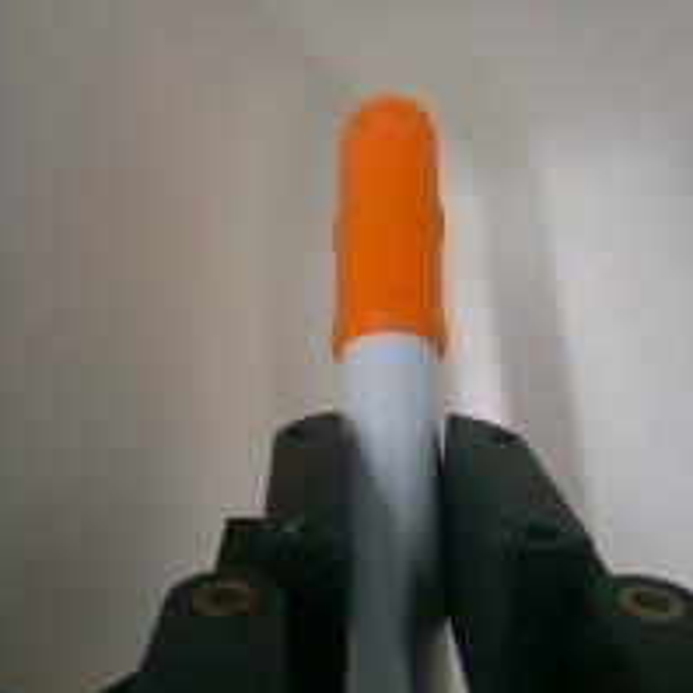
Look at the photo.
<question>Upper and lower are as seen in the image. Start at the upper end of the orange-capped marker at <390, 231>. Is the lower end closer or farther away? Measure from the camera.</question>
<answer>closer</answer>
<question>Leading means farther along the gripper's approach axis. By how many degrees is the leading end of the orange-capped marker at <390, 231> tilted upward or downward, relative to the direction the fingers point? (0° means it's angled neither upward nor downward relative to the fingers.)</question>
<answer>52 degrees up</answer>
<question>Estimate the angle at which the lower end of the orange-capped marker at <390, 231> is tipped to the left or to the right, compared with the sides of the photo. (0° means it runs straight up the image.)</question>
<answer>1 degree right</answer>
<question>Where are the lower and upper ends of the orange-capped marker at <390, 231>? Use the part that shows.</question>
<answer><391, 356> and <388, 96></answer>
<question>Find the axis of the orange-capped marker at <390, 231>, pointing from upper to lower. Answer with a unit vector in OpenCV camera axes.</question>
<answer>(-0.01, 0.90, -0.43)</answer>
